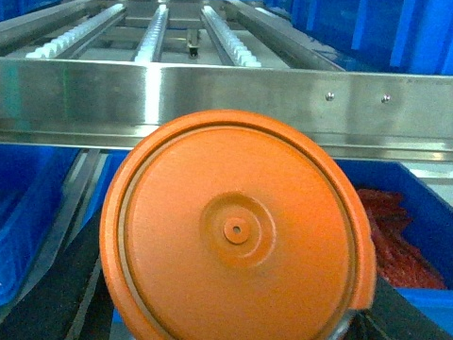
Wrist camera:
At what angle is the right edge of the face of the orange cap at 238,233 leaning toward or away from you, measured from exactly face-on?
12 degrees away
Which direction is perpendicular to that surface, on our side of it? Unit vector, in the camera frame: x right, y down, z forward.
x=0.19, y=-0.05, z=-0.98
